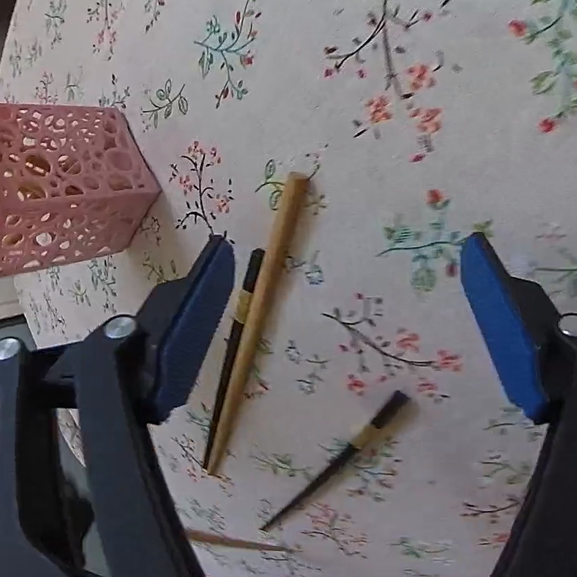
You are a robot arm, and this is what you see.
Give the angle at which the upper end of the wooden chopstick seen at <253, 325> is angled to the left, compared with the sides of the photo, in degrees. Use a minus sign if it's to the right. -16
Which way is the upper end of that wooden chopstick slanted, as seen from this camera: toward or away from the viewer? Toward.
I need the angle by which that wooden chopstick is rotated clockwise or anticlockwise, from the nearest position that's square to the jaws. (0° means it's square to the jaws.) Clockwise by 18 degrees.
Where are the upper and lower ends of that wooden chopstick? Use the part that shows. <299, 174> and <212, 474>
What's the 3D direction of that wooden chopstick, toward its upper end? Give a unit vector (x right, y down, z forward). [0.26, -0.80, -0.54]
